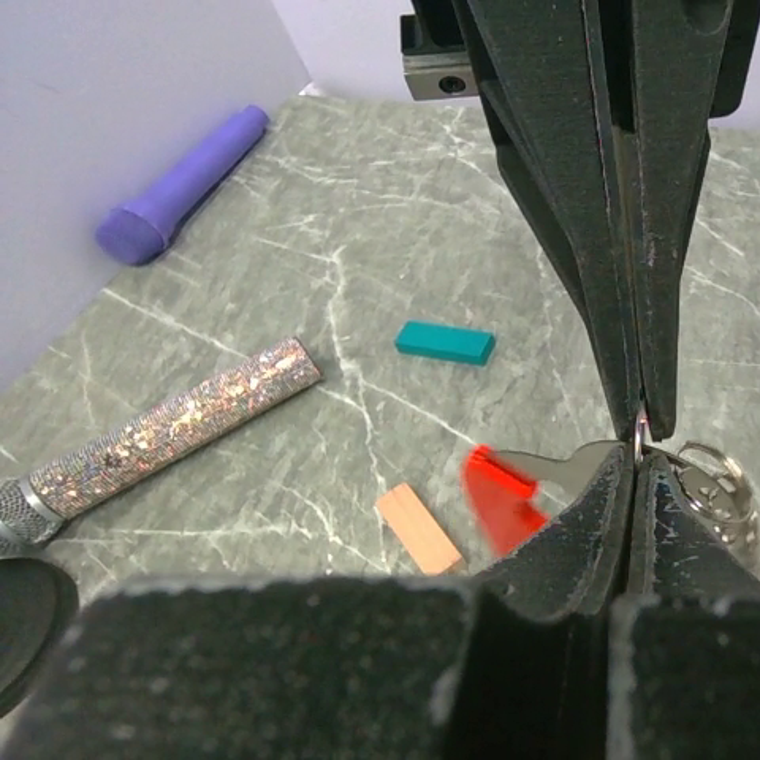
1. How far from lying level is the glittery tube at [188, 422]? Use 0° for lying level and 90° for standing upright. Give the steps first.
Ends: right [308, 356]; left [41, 501]
Axis, left to right (right, down, forward): (0.84, -0.53, 0.08)
Up: (-0.36, -0.60, -0.71)
Result: 2°
